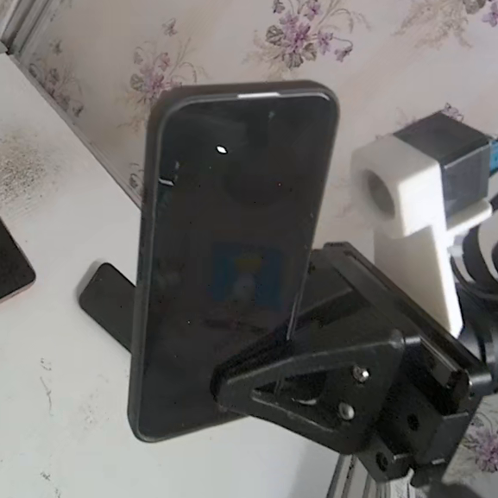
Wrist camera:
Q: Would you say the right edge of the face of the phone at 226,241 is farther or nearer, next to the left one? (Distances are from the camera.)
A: Farther.
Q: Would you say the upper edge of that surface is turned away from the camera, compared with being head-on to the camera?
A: No.
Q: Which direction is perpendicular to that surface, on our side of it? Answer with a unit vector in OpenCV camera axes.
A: [0.46, 0.53, -0.72]
